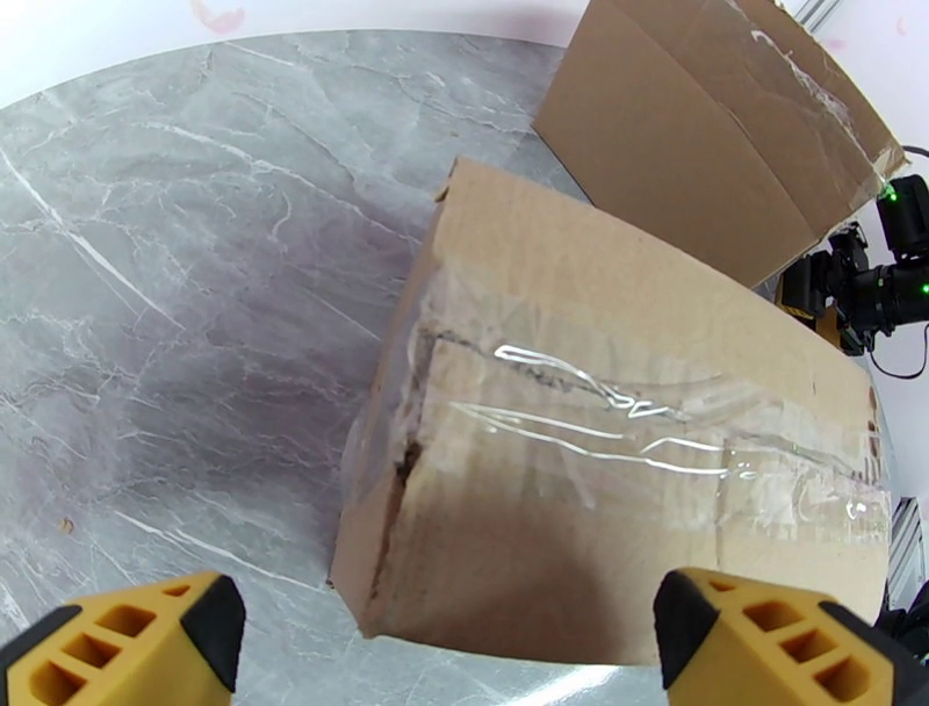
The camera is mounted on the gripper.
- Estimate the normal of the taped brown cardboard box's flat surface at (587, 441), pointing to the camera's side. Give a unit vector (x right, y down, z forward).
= [0.31, -0.38, -0.87]
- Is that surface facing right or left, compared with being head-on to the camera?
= Right.
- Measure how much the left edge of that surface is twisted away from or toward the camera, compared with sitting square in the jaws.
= Toward the camera by 17°.
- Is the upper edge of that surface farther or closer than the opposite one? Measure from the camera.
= Farther.
